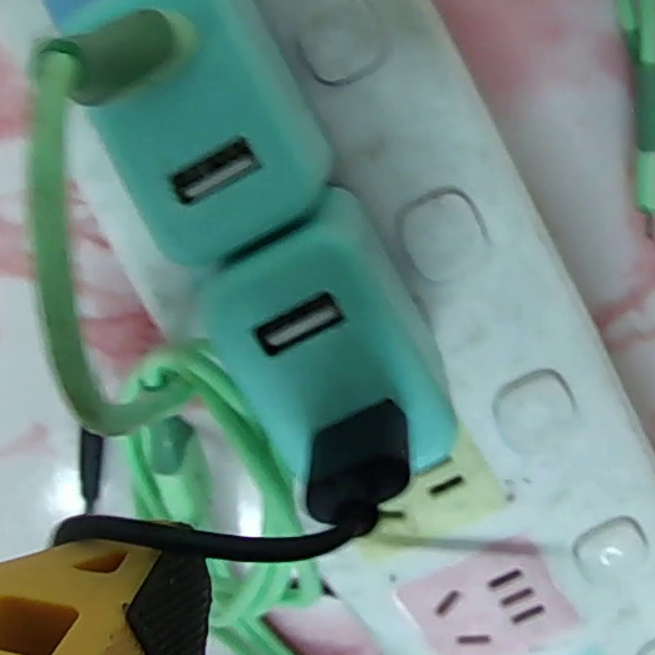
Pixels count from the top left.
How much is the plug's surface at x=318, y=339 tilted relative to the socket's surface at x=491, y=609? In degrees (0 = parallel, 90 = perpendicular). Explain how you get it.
Normal (right, down, forward): x=-0.01, y=0.19, z=-0.98
Other normal: x=-0.03, y=0.31, z=-0.95
Result: 7°
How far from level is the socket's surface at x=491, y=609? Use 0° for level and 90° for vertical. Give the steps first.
Normal (right, down, forward): x=-0.03, y=0.31, z=-0.95
Up: x=-0.05, y=0.31, z=-0.95
Result: 1°
